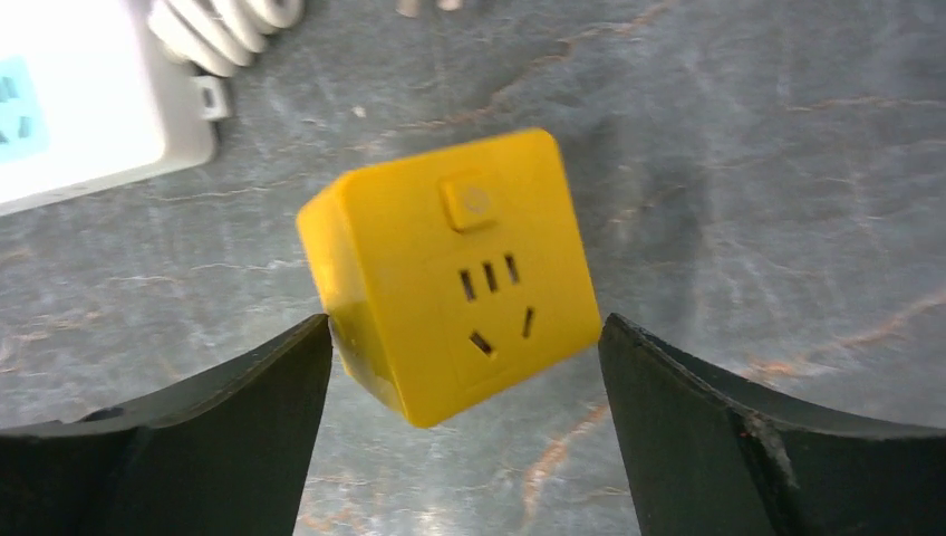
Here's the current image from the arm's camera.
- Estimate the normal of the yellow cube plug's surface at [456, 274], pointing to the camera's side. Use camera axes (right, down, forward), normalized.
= [0.39, -0.02, -0.92]
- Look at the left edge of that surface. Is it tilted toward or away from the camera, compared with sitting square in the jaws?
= toward
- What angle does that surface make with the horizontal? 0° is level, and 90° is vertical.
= 36 degrees
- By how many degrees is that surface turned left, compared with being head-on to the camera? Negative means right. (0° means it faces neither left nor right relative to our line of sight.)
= -21
